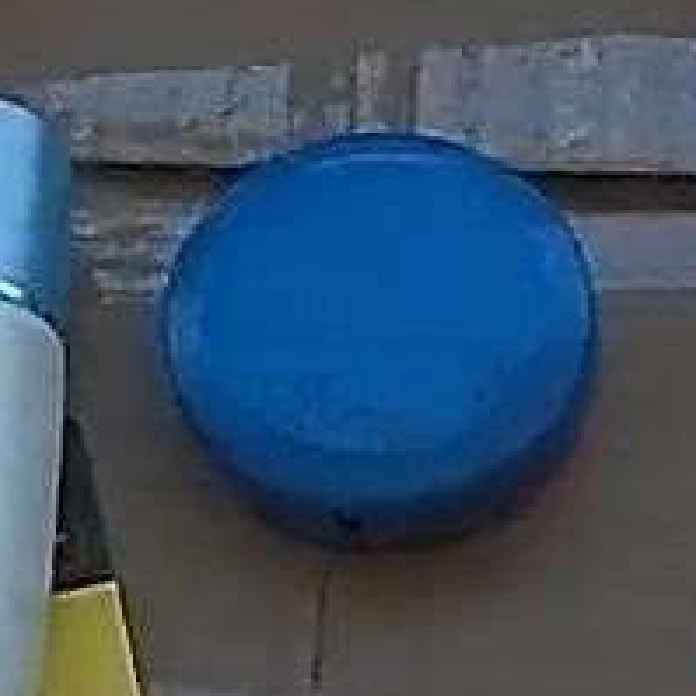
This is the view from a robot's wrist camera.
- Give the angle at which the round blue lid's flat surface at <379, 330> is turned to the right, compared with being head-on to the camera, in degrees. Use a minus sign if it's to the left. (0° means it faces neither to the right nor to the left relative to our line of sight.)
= -2
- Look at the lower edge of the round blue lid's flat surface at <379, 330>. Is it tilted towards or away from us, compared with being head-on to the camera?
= Towards
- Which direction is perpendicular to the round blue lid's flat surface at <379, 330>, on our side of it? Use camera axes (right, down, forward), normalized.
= x=-0.04, y=-0.50, z=-0.87
